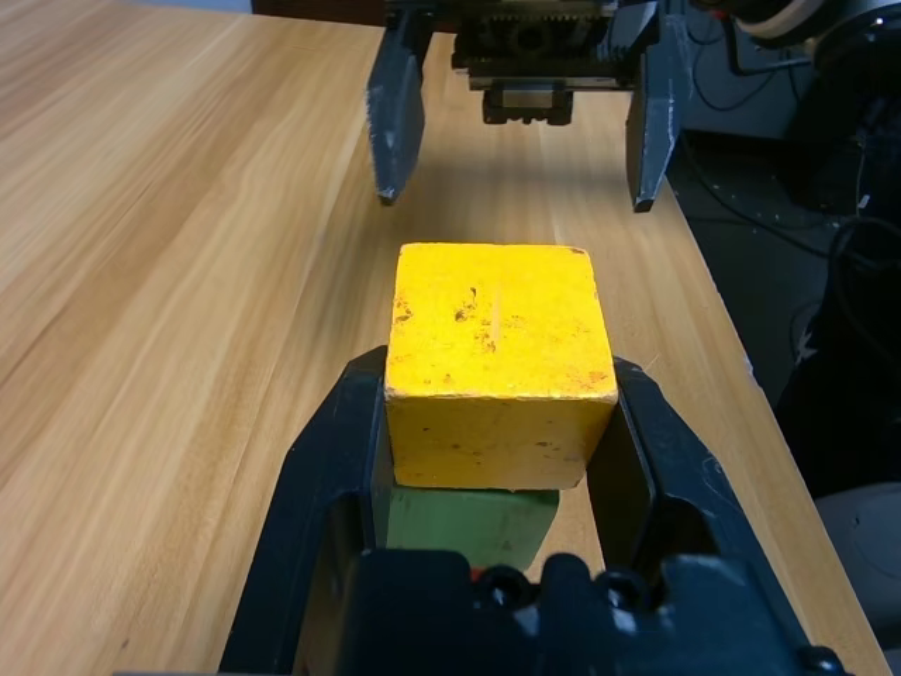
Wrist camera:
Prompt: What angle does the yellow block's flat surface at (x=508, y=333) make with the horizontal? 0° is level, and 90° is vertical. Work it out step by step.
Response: Normal (right, down, forward): x=0.02, y=-0.64, z=-0.77
Up: x=0.08, y=-0.71, z=-0.70
Result: 7 degrees

